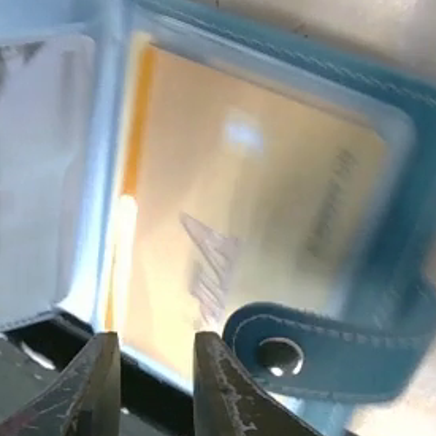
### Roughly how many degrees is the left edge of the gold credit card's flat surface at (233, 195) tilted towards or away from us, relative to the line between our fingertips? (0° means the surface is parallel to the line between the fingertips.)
away by 31 deg

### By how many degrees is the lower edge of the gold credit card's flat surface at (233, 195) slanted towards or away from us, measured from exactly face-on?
away by 25 deg

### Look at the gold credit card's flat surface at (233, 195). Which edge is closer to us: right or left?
right

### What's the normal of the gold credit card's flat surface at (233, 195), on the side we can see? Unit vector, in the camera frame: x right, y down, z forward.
(-0.47, 0.40, -0.79)

